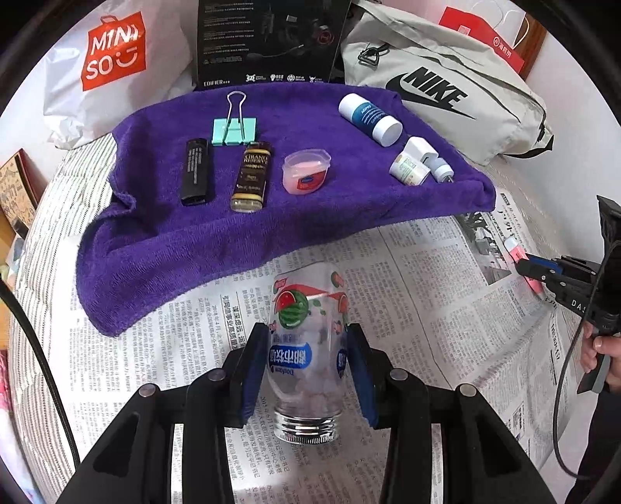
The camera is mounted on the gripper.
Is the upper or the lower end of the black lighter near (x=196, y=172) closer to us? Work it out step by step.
Ends: lower (x=194, y=205); upper (x=199, y=138)
Axis, upper to lower (right, down, forward): x=0.26, y=0.86, z=-0.45
Result: The lower end.
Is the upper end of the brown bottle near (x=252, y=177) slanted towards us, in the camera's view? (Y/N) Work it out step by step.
Ends: upper (x=259, y=141); lower (x=245, y=213)
Axis, lower to upper (right, down, forward): x=-0.03, y=-0.87, z=0.50
Result: N
